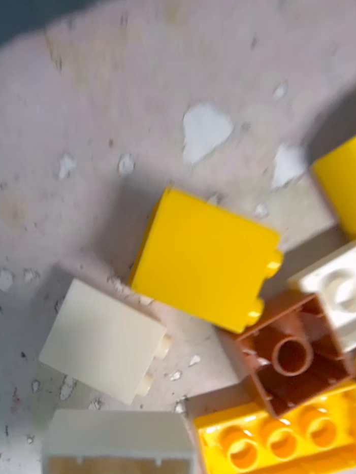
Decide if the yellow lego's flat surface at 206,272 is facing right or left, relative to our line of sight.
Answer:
Right.
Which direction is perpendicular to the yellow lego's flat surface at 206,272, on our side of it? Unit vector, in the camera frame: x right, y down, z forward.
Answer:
(0.16, -0.03, -0.99)
